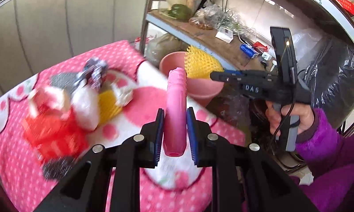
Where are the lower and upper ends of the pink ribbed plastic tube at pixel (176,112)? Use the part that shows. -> (173,156) and (178,67)
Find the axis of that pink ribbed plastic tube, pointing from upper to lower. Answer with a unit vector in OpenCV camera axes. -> (-0.04, 0.81, -0.58)
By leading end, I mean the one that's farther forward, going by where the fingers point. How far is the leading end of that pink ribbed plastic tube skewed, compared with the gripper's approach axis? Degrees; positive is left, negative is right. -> -3
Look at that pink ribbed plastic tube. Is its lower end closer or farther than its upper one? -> closer
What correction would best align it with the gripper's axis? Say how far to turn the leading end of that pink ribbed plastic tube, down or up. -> turn it 27 degrees down
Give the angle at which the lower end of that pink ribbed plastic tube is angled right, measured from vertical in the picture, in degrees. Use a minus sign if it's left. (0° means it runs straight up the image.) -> -3
